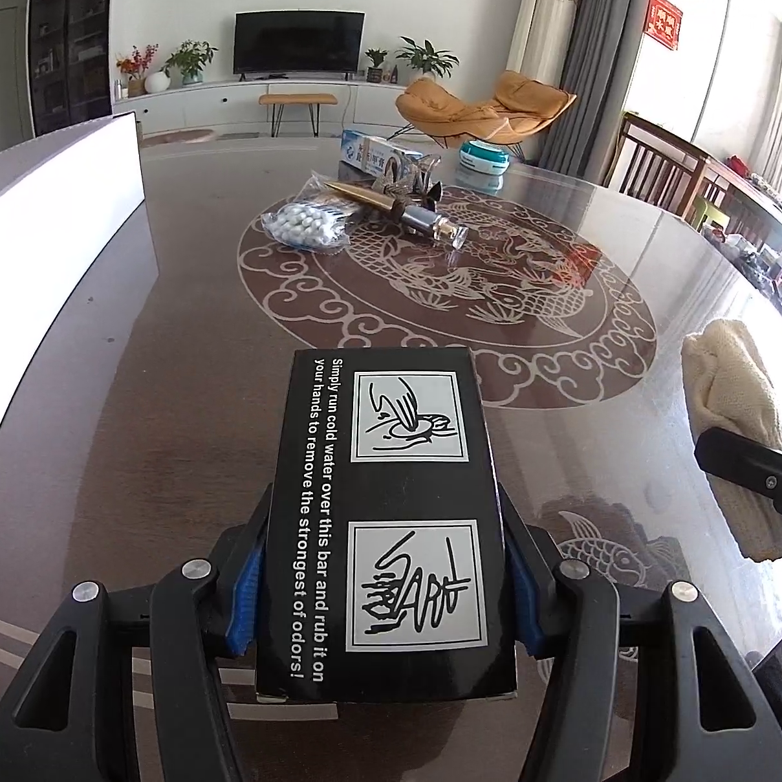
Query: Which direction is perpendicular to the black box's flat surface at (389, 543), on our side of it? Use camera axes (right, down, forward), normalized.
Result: x=0.02, y=-0.61, z=-0.80
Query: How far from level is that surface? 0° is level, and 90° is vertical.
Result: 8 degrees
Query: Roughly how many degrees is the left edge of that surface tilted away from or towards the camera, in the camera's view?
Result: 1 degree towards
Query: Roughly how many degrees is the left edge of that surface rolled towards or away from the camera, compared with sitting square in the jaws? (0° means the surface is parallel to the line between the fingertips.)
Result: 1 degree away
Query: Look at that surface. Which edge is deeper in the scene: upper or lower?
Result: upper
